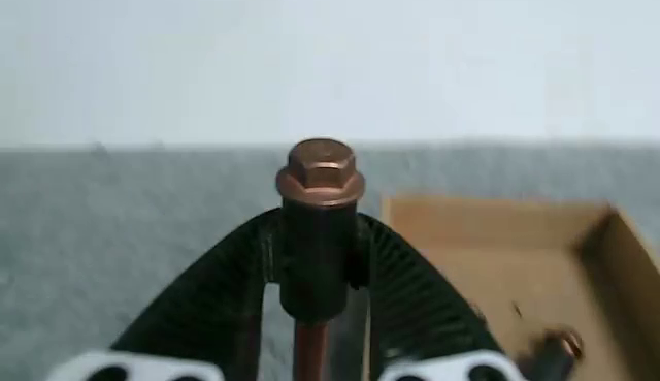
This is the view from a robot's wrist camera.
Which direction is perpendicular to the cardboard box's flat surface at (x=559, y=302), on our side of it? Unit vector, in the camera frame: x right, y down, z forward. (-0.03, -0.84, -0.54)
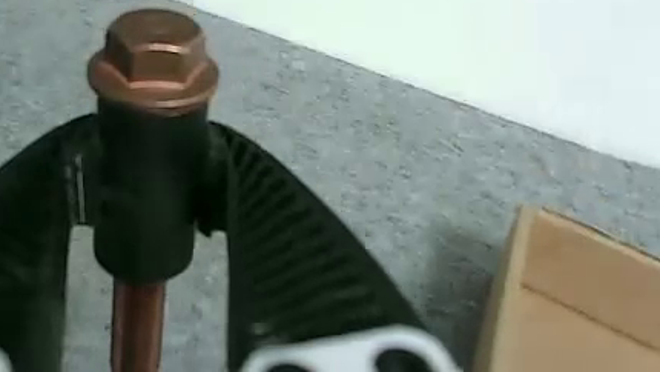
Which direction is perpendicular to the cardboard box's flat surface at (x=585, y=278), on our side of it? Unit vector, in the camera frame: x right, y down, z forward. (-0.31, 0.48, -0.82)
